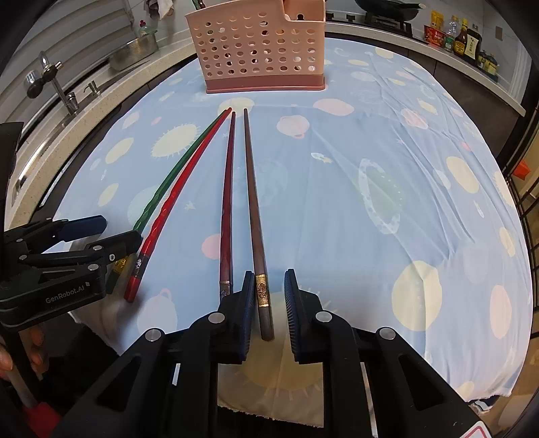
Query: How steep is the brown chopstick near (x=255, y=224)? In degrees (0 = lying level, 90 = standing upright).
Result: 1 degree.
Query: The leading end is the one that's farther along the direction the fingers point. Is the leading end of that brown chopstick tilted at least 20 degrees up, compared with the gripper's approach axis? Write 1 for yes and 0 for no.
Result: 1
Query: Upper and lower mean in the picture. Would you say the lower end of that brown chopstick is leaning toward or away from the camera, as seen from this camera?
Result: Toward.
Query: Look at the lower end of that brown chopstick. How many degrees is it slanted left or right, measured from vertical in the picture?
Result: Right by 6 degrees.
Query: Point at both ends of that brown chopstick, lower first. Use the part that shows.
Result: (x=268, y=340) and (x=245, y=108)
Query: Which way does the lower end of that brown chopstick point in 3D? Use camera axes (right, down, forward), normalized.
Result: [0.12, 0.83, -0.54]
